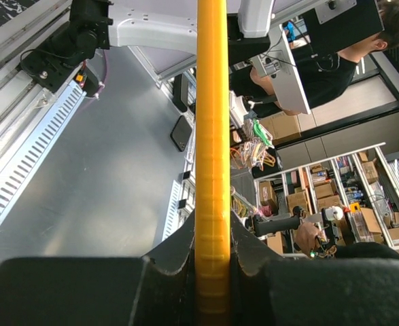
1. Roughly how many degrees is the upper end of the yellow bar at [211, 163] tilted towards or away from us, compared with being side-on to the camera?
7° away
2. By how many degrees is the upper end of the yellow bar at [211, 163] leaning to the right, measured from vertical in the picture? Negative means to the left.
0
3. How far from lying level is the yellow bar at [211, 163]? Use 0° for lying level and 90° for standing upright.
14°
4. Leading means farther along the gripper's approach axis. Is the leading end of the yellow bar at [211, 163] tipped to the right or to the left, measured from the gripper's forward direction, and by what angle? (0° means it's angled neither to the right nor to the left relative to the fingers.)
1° left
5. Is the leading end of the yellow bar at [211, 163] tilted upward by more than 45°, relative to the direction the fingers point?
no
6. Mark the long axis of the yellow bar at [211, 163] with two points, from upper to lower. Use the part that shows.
[211, 0] and [211, 325]
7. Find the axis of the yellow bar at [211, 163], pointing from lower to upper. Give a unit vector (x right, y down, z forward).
(0.00, -1.00, 0.08)
